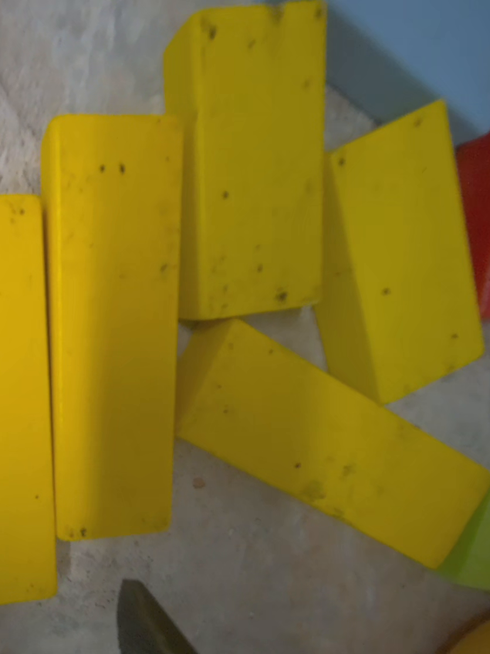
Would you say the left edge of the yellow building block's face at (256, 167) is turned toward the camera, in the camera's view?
Yes
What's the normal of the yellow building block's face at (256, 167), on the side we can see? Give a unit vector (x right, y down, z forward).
x=0.58, y=0.07, z=-0.81
